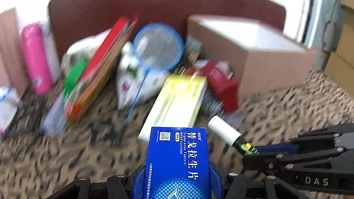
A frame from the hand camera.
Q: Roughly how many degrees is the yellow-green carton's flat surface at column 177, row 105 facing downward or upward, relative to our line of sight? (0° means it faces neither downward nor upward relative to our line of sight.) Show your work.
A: Normal (right, down, forward): x=-0.22, y=-0.62, z=-0.75
Result: up by 38°
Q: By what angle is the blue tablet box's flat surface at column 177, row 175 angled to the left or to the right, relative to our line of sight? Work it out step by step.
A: Normal (right, down, forward): x=0.02, y=-0.75, z=-0.66
Result: right by 2°
